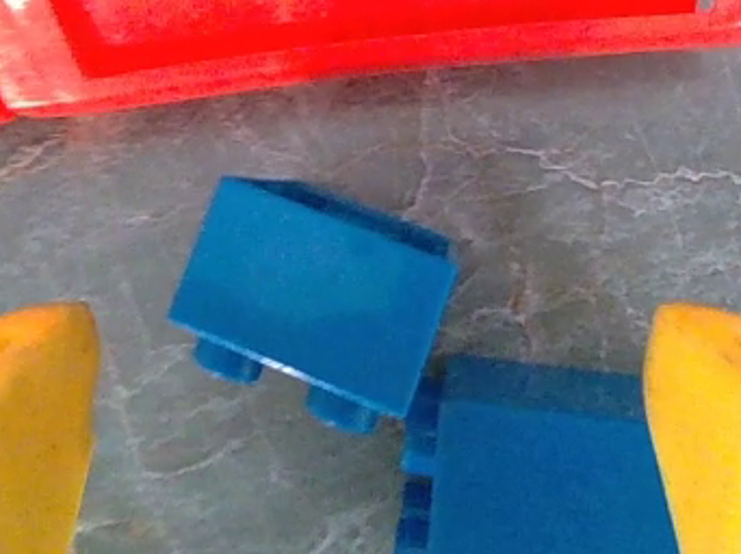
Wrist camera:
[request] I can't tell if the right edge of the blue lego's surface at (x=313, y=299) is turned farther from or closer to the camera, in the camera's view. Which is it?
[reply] closer
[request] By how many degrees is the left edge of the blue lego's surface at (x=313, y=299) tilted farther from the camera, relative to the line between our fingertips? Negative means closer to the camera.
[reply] 6
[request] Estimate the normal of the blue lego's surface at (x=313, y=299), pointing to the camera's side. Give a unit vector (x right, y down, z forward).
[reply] [-0.10, 0.08, -0.99]
